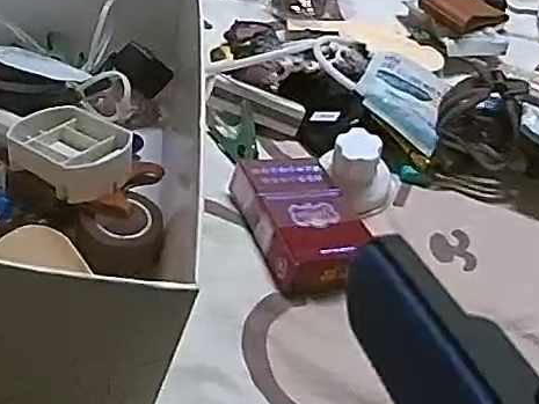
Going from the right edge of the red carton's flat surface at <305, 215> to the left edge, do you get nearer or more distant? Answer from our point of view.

nearer

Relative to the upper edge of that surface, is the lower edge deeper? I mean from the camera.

no

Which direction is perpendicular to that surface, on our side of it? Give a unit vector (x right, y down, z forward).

(0.28, -0.76, -0.59)

